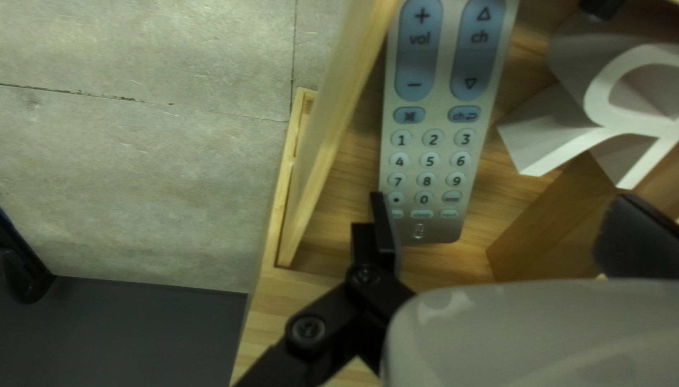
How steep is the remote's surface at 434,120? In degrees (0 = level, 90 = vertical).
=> 8 deg
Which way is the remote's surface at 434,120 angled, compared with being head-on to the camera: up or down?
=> Down
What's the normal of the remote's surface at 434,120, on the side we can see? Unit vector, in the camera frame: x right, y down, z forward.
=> x=-0.02, y=0.64, z=-0.76
